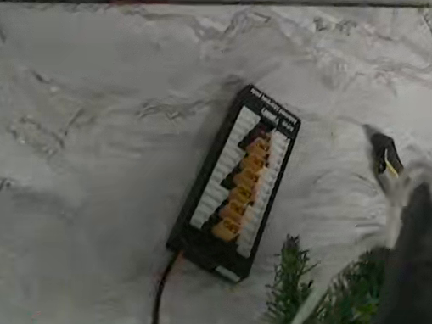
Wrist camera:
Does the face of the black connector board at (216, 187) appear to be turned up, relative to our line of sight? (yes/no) Yes.
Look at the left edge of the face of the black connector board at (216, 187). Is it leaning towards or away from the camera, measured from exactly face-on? Towards the camera.
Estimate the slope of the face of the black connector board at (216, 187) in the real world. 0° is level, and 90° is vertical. 2°.
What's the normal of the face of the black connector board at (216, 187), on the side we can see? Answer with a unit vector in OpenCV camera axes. (0.50, -0.29, -0.82)
